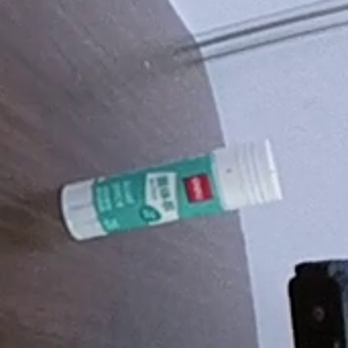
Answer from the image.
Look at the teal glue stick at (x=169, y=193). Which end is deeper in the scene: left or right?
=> the left end
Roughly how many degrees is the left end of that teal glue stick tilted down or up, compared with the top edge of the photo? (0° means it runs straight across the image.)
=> 11 degrees down
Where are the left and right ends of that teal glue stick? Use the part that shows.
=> (x=62, y=215) and (x=277, y=173)
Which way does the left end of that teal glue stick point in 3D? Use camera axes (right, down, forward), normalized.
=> (-0.96, 0.21, 0.19)
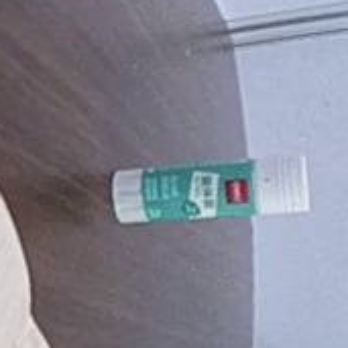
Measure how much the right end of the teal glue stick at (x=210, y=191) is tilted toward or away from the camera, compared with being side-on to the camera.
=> 10 degrees toward the camera
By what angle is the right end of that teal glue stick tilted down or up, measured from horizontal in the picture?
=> 5 degrees up
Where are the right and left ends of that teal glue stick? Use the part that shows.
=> (x=307, y=184) and (x=114, y=200)
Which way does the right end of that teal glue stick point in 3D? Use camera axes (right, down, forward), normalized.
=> (0.97, -0.11, -0.22)
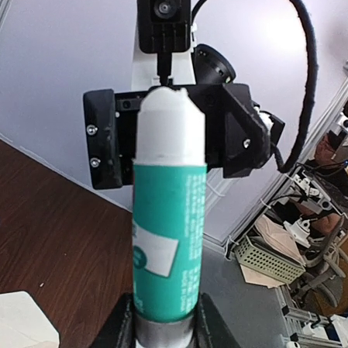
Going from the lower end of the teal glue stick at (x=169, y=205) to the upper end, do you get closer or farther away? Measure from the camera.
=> closer
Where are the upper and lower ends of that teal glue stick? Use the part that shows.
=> (x=175, y=87) and (x=163, y=323)
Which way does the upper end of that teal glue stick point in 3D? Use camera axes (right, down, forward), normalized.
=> (0.05, -0.99, -0.09)
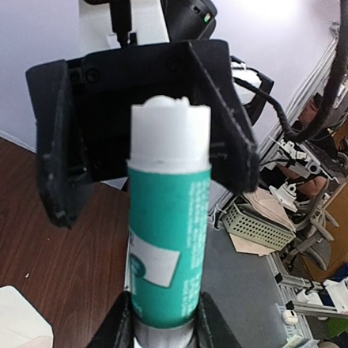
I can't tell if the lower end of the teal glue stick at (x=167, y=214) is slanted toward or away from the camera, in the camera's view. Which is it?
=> away from the camera
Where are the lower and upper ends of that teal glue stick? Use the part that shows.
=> (x=164, y=332) and (x=169, y=96)
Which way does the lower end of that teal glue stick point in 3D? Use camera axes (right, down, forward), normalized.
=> (-0.03, 0.97, 0.24)
